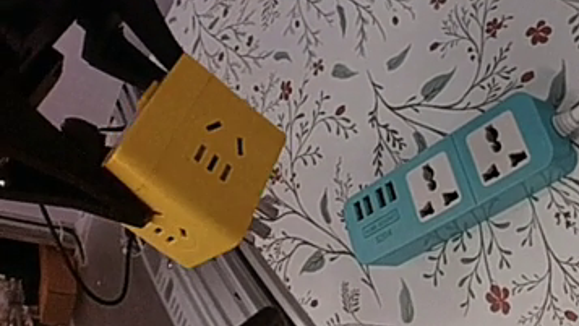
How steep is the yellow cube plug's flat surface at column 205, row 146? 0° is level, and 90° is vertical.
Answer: 82°.
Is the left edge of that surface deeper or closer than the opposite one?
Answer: Closer.
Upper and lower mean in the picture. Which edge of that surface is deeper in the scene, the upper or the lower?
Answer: The upper edge.
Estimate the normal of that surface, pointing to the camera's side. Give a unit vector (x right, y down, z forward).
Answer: (0.50, -0.32, -0.80)
